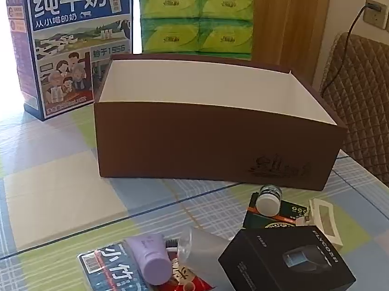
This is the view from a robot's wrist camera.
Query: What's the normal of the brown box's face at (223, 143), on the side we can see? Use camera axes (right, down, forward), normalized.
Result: [0.08, 0.53, -0.85]
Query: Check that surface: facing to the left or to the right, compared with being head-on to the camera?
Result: To the right
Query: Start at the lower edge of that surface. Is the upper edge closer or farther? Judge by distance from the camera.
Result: Closer
